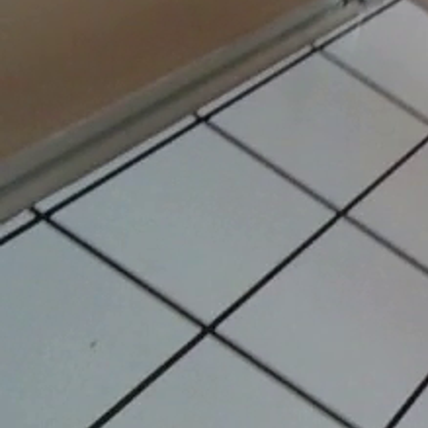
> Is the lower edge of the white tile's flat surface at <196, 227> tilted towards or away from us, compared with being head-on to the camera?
towards
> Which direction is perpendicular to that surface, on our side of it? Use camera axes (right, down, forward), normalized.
(0.02, -0.62, -0.79)
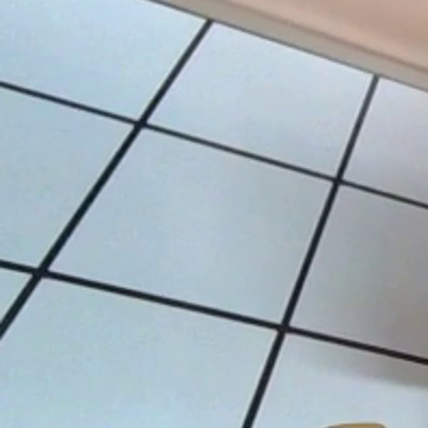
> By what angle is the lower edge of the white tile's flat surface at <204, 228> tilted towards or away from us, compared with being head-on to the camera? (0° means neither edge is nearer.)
39 deg towards
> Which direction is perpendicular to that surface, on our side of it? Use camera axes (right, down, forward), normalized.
(0.09, -0.64, -0.76)
